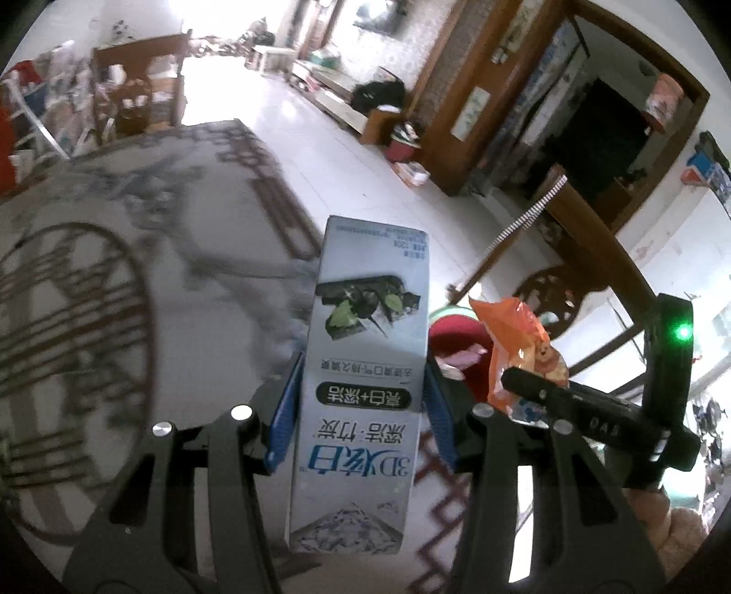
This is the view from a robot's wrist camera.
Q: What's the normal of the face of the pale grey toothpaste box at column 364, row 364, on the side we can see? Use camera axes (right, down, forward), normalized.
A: x=0.13, y=-0.28, z=-0.95
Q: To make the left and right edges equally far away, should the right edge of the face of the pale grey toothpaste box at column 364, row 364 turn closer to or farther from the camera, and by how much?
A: Turn it closer to the camera by 7 deg.
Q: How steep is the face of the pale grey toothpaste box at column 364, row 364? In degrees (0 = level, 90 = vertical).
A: 22 deg.
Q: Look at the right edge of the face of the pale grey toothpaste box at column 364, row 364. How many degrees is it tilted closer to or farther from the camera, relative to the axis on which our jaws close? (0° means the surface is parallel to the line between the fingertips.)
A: Farther by 6 deg.
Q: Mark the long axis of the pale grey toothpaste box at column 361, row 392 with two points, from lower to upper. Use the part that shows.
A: column 337, row 559 and column 382, row 220
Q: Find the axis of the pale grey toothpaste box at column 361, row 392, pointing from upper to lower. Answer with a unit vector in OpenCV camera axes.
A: x=-0.12, y=0.94, z=-0.30
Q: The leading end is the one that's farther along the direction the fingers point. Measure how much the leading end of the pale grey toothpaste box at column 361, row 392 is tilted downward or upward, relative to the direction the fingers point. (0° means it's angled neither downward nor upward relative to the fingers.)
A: Up by 55 deg.
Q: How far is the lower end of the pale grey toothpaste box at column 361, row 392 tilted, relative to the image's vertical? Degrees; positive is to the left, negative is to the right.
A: 8
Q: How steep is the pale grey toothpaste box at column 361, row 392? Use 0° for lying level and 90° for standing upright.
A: 19 deg.
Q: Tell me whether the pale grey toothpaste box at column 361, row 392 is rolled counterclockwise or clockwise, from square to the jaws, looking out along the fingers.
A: CW.
